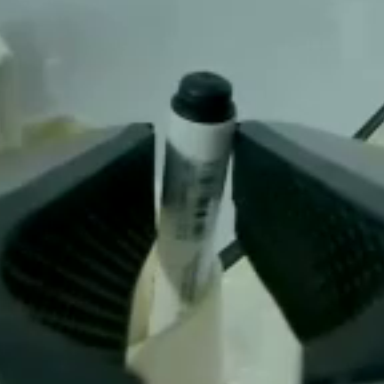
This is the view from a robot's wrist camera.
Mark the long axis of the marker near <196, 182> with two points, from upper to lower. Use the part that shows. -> <205, 70> and <184, 302>
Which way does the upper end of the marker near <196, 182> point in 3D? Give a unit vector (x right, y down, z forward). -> [0.06, -0.72, -0.69]
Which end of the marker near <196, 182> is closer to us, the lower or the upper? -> upper
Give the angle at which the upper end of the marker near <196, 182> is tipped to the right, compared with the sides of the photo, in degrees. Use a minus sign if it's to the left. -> 5
